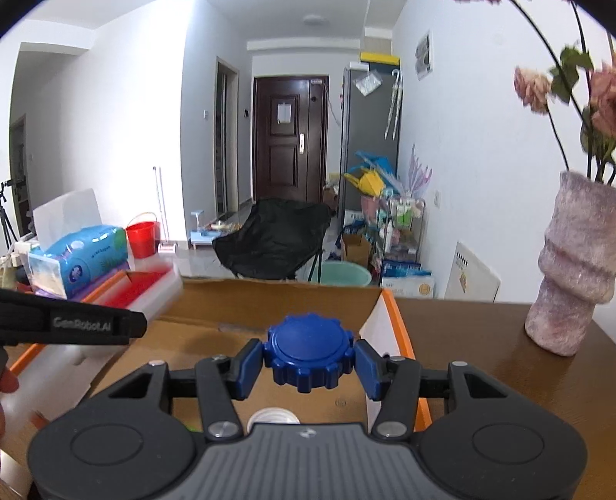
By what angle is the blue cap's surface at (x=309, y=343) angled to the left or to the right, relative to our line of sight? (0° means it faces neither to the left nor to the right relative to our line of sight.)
2 deg left
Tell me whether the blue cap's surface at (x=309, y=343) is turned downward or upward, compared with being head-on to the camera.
up
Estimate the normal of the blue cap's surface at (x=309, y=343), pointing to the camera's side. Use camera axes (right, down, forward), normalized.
[-0.02, -0.87, -0.48]
